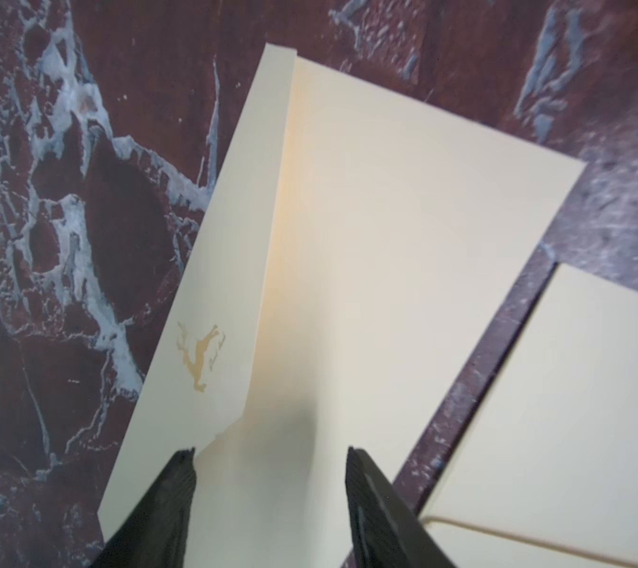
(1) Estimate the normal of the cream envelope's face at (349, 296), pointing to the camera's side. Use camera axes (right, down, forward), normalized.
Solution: x=-0.13, y=0.11, z=-0.98
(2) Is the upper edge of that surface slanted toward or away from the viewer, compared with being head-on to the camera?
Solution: Toward
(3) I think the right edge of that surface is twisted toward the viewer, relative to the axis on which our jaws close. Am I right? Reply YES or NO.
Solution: YES
